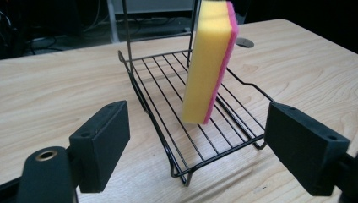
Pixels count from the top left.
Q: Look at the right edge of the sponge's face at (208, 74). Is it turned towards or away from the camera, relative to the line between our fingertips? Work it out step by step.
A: Normal (right, down, forward): (-0.17, 0.68, -0.71)
Line between the fingertips: (1.00, 0.00, 0.00)
Result: towards the camera
